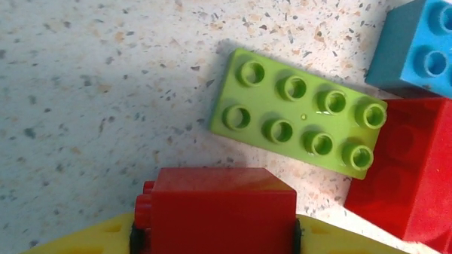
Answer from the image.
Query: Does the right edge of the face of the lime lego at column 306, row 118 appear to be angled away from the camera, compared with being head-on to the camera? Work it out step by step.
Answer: Normal (right, down, forward): (0.19, 0.06, -0.98)
Result: yes
